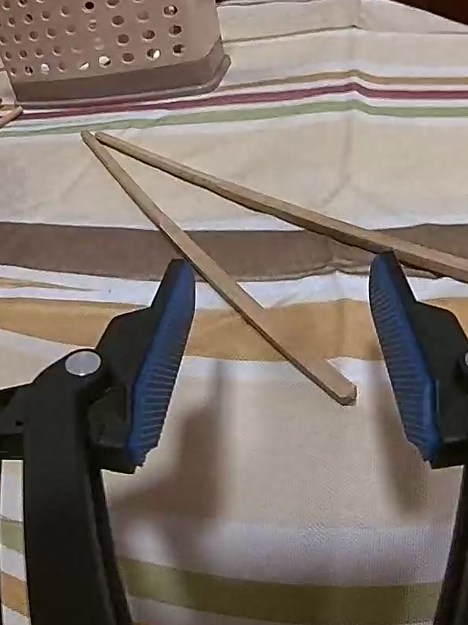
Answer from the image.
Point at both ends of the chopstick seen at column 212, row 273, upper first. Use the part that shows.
column 82, row 133 and column 353, row 403
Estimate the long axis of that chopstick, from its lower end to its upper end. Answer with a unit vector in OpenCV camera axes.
[-0.56, -0.58, 0.60]
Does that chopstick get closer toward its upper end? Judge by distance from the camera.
no
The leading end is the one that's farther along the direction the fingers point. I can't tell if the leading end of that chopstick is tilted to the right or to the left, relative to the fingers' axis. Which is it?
left
